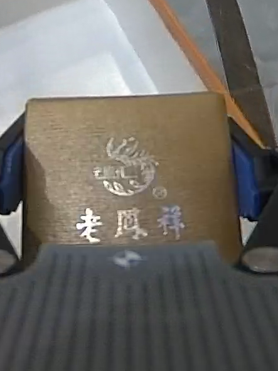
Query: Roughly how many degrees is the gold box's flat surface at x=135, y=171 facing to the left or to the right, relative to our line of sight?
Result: To the right by 1 deg
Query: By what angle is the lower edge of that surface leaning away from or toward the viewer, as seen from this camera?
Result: Toward the viewer by 17 deg
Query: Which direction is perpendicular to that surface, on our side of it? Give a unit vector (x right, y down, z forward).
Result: (0.03, -0.26, -0.97)
